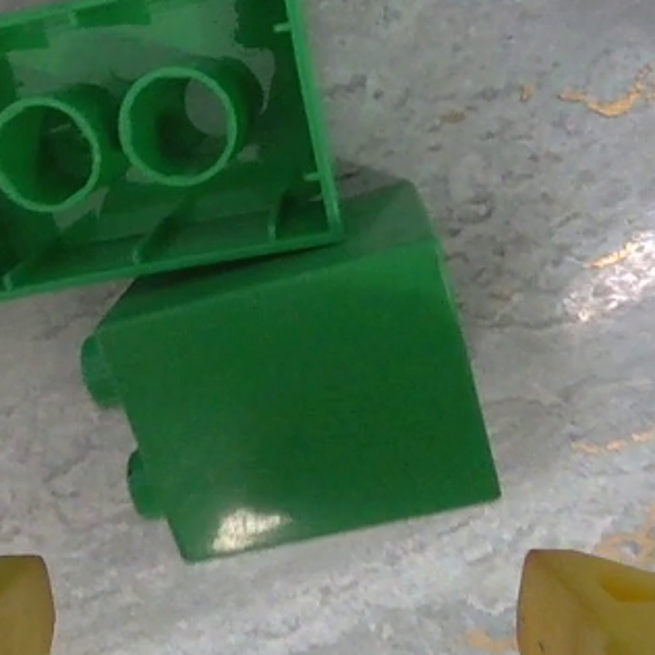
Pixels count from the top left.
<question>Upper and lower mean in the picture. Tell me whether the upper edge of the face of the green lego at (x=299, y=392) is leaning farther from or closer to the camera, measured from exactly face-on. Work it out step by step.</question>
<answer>Normal (right, down, forward): [-0.02, 0.35, -0.94]
Result: closer</answer>
